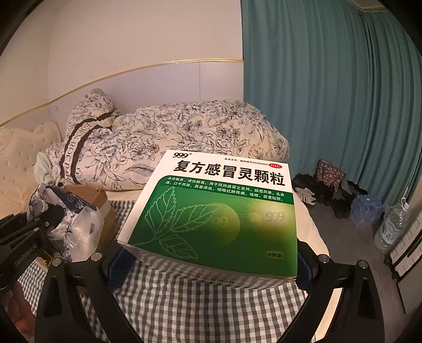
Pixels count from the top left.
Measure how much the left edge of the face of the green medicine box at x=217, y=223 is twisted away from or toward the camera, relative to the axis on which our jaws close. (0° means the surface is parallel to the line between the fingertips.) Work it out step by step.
Normal (right, down, forward): (-0.01, -0.67, -0.75)
Line between the fingertips: (1.00, 0.00, 0.00)
Result: 1° away from the camera

